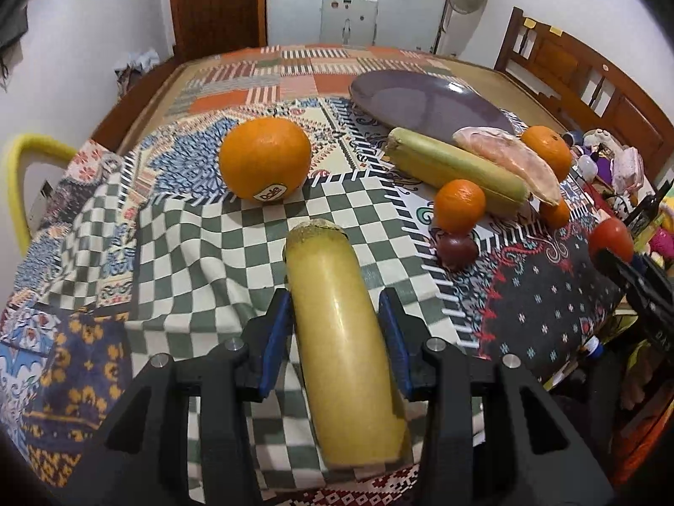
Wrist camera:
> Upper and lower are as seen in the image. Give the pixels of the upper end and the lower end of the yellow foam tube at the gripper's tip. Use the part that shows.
(310, 220) and (375, 465)
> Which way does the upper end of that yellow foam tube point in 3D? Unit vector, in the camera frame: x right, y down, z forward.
[-0.23, -0.79, 0.57]
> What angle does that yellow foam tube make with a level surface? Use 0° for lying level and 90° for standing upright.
4°.
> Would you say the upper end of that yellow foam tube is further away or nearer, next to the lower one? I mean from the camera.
Further away.
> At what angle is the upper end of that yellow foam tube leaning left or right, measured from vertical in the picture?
Left by 15°.
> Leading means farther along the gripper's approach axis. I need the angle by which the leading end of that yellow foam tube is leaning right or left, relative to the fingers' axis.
Left by 16°.
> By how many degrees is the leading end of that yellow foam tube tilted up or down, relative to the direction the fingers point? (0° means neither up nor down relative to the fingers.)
Up by 33°.
